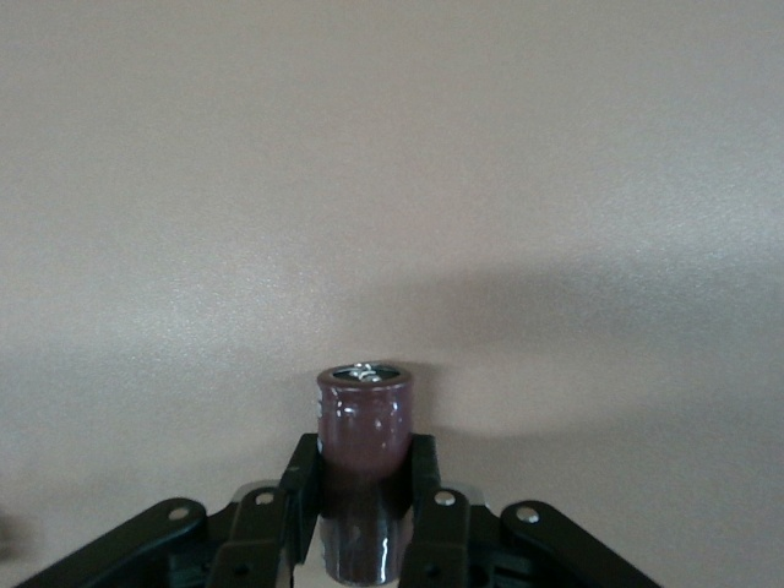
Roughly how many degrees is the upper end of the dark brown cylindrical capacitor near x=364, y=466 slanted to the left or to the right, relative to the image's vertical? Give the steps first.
Ends: upper x=365, y=363; lower x=364, y=584
Result: 0 degrees.
